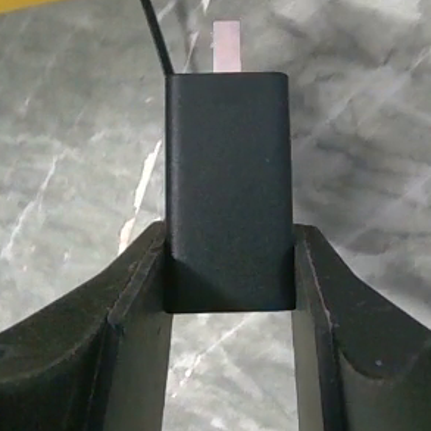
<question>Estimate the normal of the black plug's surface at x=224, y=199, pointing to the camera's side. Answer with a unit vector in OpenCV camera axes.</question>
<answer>[-0.03, 0.03, -1.00]</answer>
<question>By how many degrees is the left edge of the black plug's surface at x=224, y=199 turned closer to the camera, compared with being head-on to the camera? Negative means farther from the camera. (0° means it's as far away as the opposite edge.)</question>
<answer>-1</answer>
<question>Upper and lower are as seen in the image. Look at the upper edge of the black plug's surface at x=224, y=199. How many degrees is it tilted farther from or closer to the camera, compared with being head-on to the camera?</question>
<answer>0 degrees.</answer>
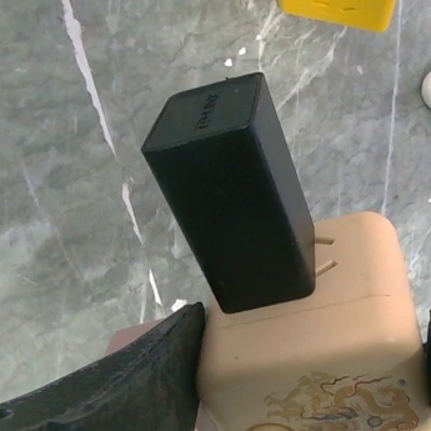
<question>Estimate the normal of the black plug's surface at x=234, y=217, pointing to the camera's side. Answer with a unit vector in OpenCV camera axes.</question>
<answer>[-0.09, 0.54, -0.84]</answer>
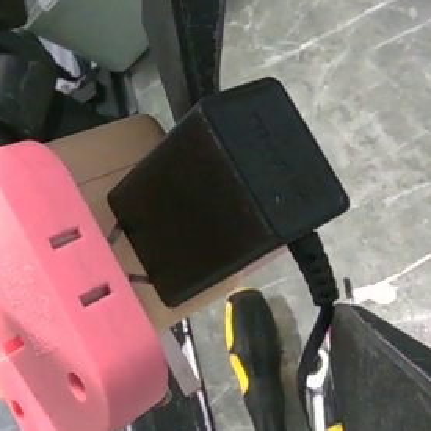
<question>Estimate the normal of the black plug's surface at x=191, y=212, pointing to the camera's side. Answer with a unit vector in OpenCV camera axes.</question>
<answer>[-0.67, 0.32, -0.67]</answer>
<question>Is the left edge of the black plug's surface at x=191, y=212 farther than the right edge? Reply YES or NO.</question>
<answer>YES</answer>
